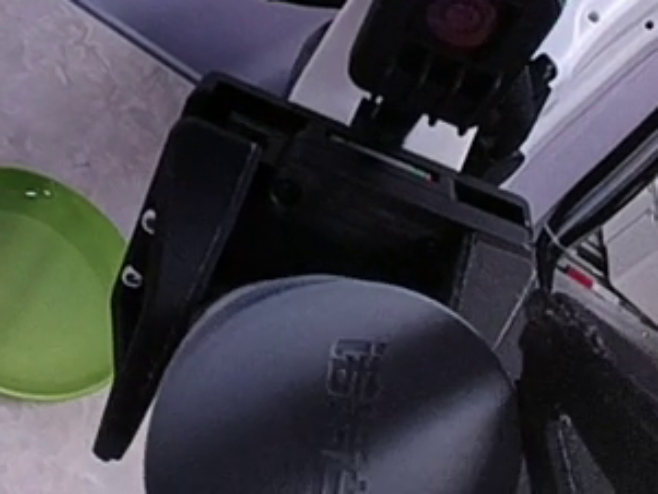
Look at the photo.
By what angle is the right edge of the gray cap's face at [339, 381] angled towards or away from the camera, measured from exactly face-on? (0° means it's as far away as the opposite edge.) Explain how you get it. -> Normal (right, down, forward): x=0.19, y=-0.32, z=-0.93
Result: 12° away
